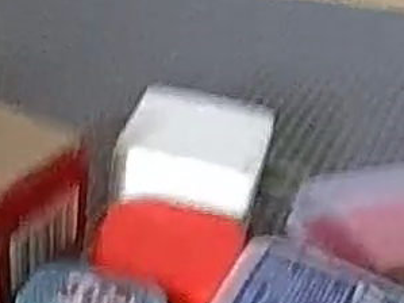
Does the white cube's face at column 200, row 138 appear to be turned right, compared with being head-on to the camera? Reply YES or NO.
YES
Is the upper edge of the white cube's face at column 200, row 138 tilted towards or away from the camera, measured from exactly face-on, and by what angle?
57 degrees away from the camera
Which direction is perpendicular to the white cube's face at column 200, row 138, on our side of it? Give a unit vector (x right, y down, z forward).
(0.10, -0.83, -0.56)
